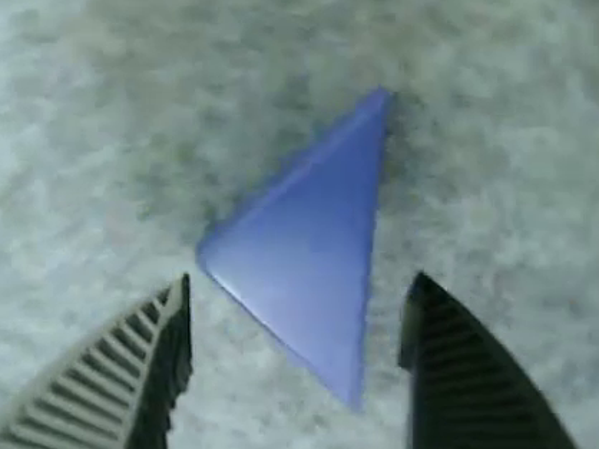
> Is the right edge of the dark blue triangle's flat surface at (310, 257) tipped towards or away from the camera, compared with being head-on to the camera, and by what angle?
Towards the camera by 3 degrees
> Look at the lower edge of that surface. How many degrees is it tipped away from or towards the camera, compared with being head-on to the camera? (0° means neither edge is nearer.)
Away from the camera by 14 degrees
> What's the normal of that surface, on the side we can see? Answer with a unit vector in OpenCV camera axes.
[-0.07, 0.19, -0.98]
